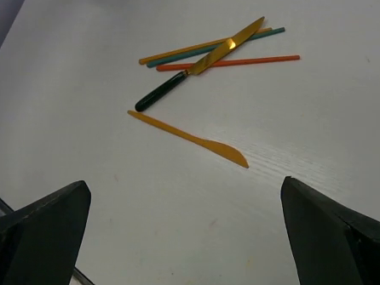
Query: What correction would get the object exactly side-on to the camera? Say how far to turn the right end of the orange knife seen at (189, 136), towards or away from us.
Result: turn it away from us by 34°
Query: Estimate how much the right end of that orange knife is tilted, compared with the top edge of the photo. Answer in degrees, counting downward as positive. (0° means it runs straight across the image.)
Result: 22
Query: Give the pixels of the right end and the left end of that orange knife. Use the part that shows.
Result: (250, 161) and (128, 111)
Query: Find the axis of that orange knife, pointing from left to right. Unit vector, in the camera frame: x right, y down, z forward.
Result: [0.78, 0.33, -0.54]
